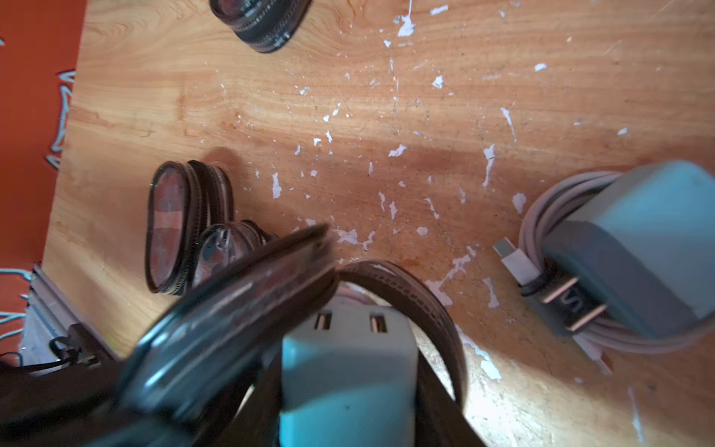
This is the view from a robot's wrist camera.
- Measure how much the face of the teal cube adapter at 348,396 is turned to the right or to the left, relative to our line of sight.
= 3° right
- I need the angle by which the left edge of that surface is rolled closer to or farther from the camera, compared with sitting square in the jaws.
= 3° closer
